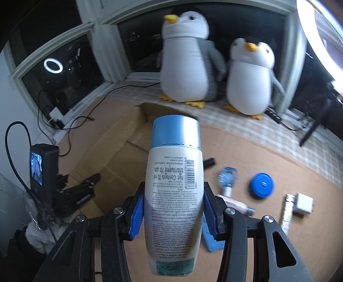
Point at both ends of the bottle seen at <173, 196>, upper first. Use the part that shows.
<175, 115> and <170, 275>
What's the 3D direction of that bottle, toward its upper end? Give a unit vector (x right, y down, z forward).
x=0.03, y=-0.93, z=0.37
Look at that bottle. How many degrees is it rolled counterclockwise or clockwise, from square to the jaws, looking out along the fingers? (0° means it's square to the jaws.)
2 degrees CW
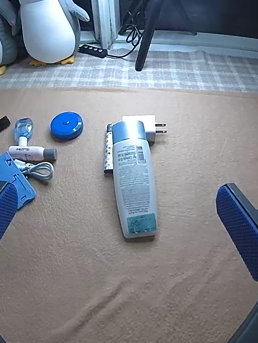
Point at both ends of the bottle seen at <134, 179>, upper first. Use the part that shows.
<128, 119> and <141, 239>
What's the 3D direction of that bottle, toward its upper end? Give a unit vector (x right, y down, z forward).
x=-0.10, y=-0.95, z=0.29
